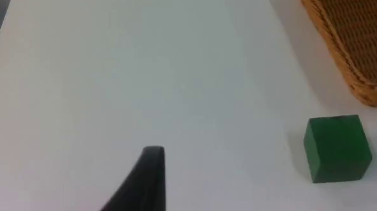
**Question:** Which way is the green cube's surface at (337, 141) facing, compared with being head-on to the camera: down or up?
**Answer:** up

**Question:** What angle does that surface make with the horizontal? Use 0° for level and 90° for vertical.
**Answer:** 2°

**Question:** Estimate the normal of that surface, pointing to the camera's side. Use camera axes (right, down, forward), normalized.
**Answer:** x=-0.14, y=-0.54, z=-0.83

